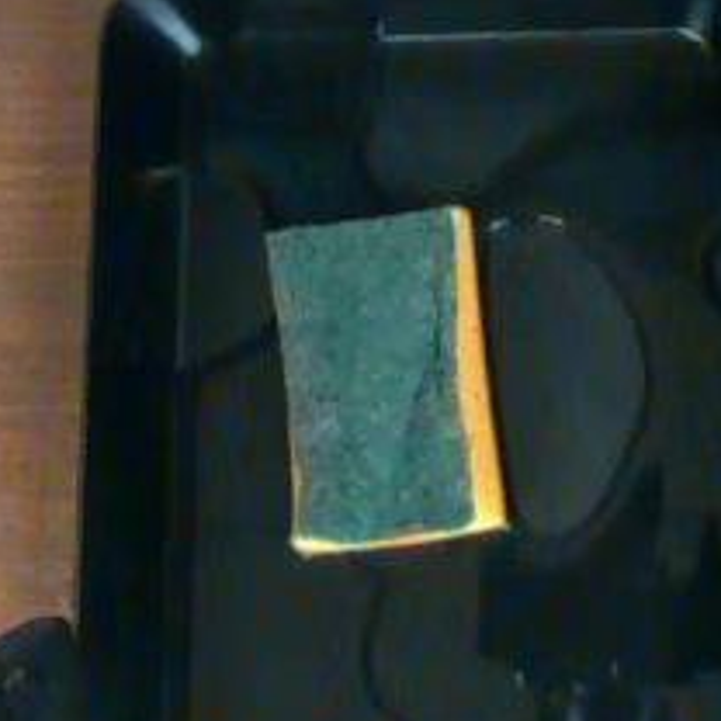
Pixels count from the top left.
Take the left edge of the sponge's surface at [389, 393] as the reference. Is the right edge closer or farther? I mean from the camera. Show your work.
Normal (right, down, forward): [-0.24, -0.10, -0.96]
Result: Closer
